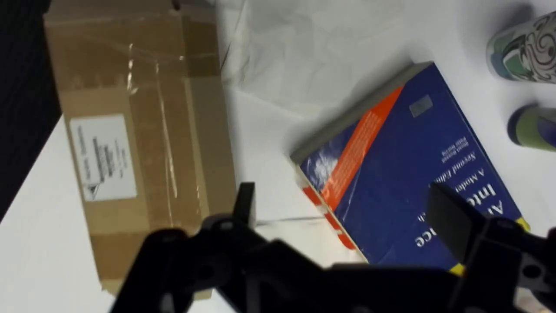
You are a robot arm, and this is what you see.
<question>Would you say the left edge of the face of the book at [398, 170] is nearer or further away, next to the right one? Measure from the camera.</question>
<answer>nearer</answer>
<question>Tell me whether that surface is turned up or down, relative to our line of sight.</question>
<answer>down</answer>
